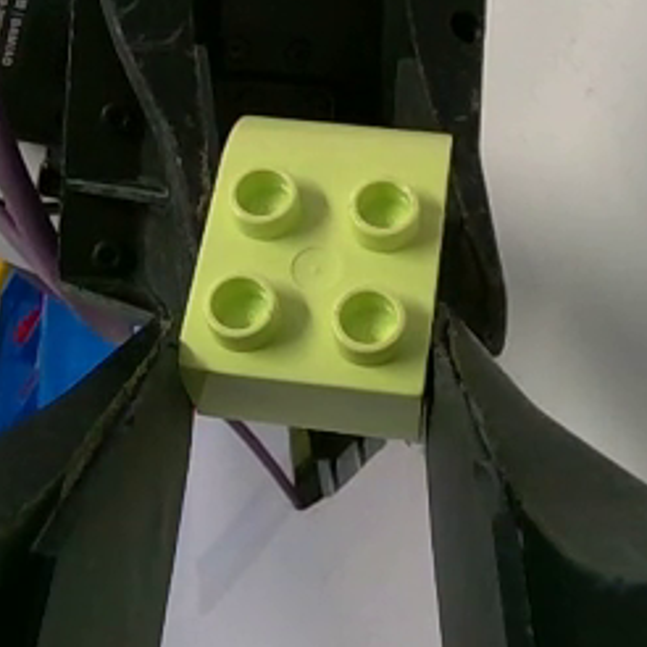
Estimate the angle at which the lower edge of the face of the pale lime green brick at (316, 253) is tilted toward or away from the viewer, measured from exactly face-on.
26 degrees toward the viewer
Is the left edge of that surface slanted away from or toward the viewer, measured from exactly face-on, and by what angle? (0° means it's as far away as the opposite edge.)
2 degrees away from the viewer
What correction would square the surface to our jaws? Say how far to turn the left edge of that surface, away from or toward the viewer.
0 degrees
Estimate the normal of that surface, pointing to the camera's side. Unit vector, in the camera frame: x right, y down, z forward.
[-0.02, -0.37, -0.93]
